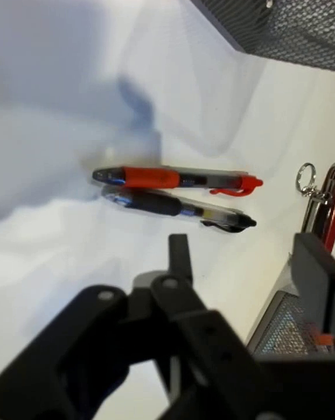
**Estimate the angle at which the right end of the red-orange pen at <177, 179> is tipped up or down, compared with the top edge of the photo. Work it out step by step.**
Ends: right <262, 185>; left <92, 173>
Result: Down by 4°.

